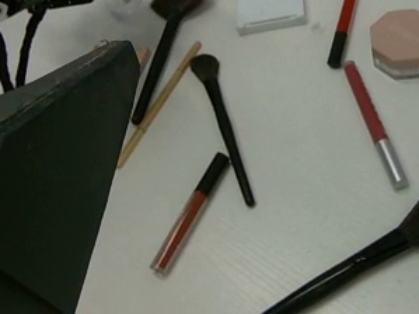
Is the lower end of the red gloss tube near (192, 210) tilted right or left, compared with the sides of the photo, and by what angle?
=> 30° left
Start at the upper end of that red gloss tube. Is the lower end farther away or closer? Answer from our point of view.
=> closer
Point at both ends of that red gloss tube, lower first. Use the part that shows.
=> (156, 271) and (225, 155)
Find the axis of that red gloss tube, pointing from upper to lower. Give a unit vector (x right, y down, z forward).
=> x=-0.50, y=0.81, z=-0.30
